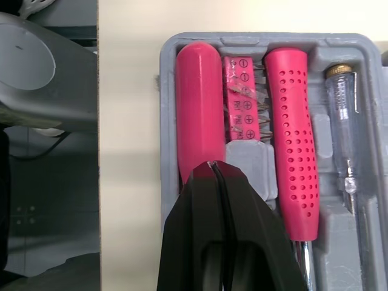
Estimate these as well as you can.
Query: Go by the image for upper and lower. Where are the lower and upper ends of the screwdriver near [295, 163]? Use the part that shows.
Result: [305, 290] and [285, 46]
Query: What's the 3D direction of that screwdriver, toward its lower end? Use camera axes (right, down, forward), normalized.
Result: (0.04, 0.99, -0.11)
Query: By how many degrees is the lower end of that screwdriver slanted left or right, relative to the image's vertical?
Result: 5° right.
